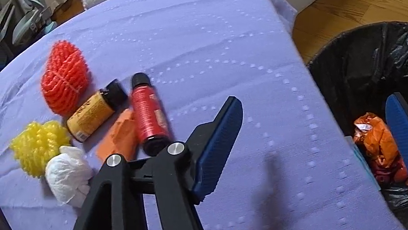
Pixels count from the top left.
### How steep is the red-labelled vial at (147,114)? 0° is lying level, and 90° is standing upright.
1°.

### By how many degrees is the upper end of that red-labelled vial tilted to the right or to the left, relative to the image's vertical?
Left by 14°.

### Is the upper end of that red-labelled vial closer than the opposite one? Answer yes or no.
No.

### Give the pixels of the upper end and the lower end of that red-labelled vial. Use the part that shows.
(139,72) and (160,154)

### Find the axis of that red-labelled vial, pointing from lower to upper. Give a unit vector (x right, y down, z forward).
x=-0.34, y=-0.73, z=0.59

